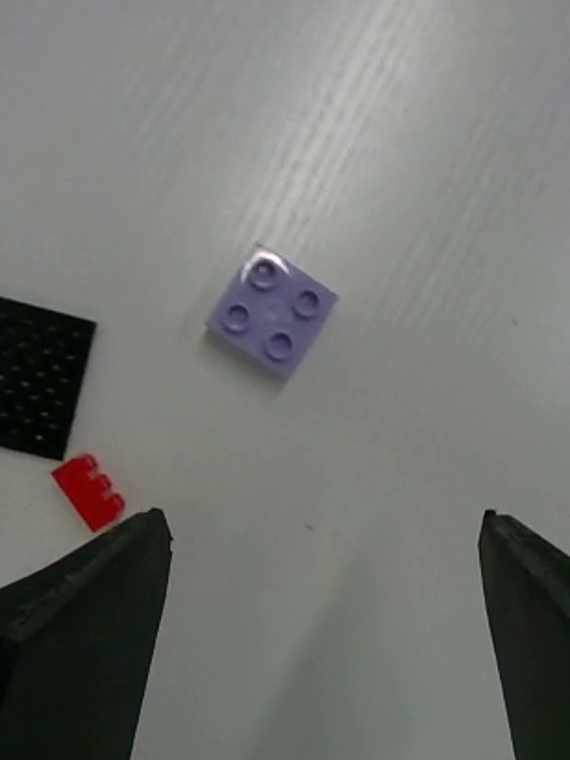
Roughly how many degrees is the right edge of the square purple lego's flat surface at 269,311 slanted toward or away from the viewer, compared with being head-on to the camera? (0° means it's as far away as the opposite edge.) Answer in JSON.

{"direction": "away", "degrees": 3}

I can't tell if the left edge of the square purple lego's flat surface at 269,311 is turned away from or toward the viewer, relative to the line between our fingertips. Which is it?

Toward

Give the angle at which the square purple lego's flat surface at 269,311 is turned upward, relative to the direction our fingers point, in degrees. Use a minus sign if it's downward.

43

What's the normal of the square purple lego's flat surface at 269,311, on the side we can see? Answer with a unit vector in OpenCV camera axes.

[0.07, 0.02, -1.00]

